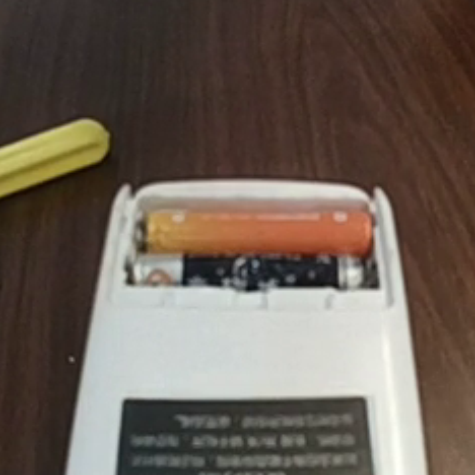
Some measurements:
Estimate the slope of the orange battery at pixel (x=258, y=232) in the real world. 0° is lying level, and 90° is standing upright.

6°

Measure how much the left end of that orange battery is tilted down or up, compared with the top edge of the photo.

0°

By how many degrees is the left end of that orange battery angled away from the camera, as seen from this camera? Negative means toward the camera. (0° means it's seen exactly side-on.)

1

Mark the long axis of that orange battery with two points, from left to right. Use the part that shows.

(x=145, y=231) and (x=372, y=233)

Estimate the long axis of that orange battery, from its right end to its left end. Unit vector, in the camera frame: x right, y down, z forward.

(-1.00, -0.01, 0.05)

